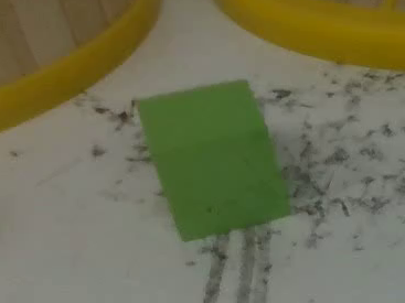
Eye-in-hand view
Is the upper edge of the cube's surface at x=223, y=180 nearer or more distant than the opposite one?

nearer

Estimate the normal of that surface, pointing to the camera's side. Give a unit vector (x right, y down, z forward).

x=0.10, y=0.49, z=-0.87

